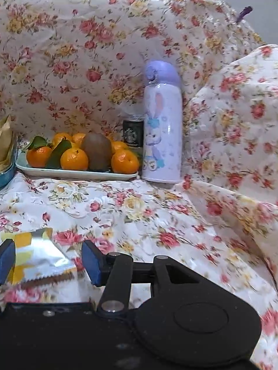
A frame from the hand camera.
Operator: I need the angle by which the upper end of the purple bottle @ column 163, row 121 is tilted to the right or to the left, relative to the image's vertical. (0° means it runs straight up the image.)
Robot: to the left by 1°
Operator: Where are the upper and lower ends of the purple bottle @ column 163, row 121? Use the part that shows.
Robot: column 159, row 60 and column 161, row 183
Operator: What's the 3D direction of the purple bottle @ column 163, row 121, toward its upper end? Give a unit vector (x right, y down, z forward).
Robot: x=0.08, y=-0.99, z=-0.12
